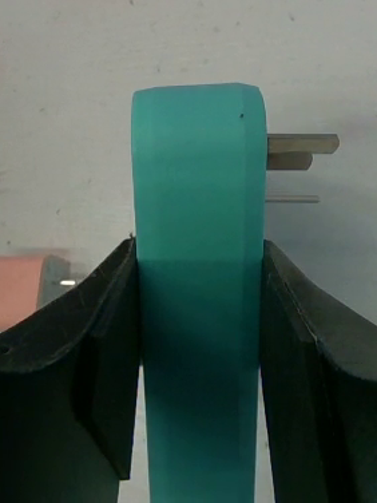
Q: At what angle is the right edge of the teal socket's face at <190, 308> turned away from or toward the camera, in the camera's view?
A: toward by 4 degrees
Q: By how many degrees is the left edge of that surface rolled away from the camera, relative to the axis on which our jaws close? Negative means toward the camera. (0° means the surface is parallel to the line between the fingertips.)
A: 2
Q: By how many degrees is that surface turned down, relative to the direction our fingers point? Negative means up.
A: -31
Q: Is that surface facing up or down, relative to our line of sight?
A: down
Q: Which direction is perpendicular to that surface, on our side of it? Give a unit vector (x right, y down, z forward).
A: x=-0.07, y=0.44, z=-0.90
